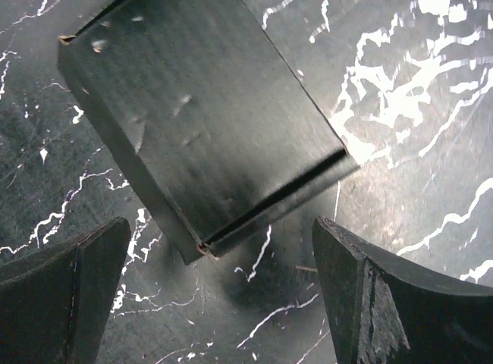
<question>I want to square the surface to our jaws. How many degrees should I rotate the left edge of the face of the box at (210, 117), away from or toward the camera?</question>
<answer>turn it toward the camera by 7 deg</answer>
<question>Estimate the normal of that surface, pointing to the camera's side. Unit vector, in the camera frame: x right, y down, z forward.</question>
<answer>(-0.07, 0.01, -1.00)</answer>
